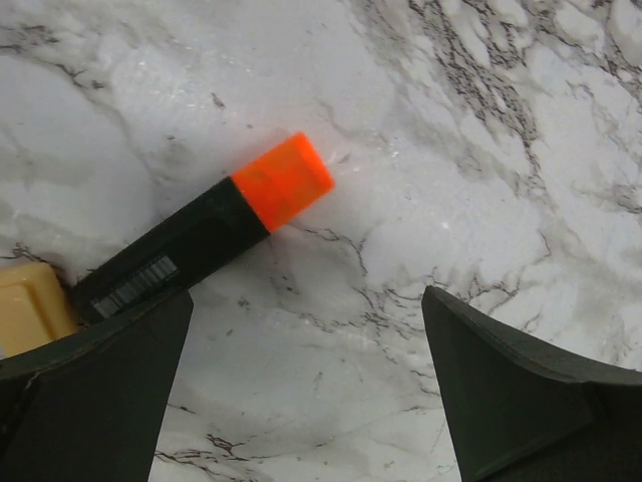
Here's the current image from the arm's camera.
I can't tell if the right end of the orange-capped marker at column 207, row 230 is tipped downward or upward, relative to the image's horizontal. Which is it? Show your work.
Ends: right column 319, row 158; left column 79, row 314
Result: Upward.
